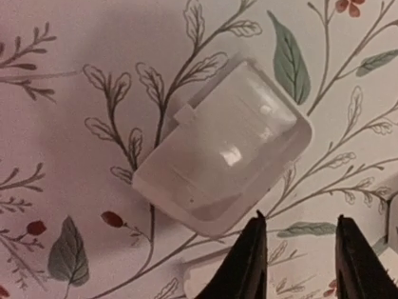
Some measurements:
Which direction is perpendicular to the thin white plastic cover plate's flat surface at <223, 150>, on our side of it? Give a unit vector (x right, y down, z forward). (0.17, 0.35, -0.92)
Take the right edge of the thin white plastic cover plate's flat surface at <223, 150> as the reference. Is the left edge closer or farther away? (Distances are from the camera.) Closer.
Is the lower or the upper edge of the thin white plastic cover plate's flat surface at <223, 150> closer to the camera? Upper.
